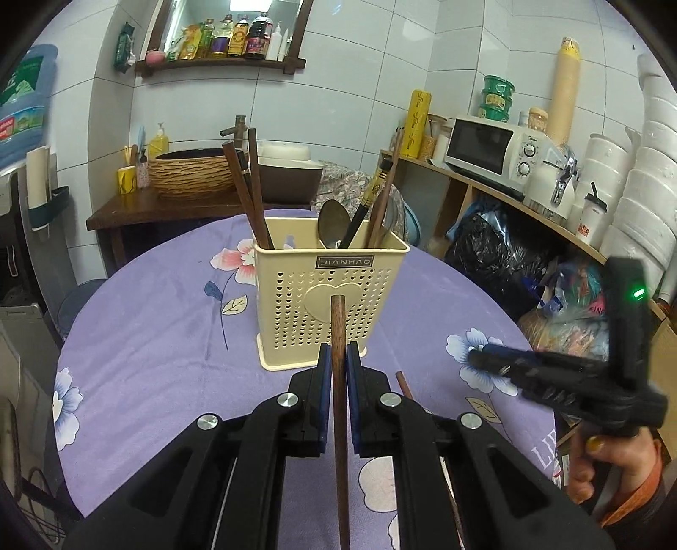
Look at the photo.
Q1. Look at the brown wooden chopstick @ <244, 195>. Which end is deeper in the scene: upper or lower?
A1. lower

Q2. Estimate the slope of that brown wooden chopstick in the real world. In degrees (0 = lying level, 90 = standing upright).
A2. 69 degrees

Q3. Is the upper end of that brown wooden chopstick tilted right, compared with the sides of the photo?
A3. no

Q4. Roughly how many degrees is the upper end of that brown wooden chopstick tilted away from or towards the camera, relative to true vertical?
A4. 6 degrees towards

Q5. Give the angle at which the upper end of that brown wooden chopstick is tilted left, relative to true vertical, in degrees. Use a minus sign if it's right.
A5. 20

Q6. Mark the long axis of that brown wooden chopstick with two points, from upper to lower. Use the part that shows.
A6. <227, 142> and <263, 249>

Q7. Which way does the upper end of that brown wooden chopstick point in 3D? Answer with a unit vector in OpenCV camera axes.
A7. (-0.12, -0.72, -0.69)

